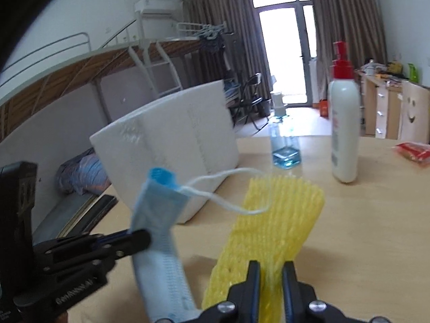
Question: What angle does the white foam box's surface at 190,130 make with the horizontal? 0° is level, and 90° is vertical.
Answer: 90°

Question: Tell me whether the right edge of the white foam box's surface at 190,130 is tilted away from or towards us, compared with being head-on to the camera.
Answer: Away

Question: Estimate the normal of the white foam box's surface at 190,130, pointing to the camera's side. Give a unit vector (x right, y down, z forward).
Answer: (0.80, 0.01, -0.60)

